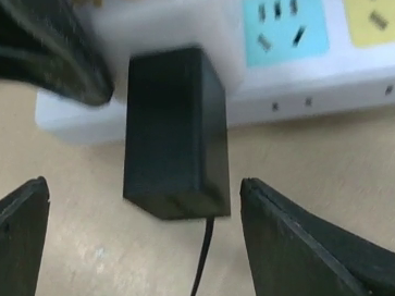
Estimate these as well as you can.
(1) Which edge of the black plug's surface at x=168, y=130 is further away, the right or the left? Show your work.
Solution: Normal (right, down, forward): (-0.25, -0.33, -0.91)
Result: left
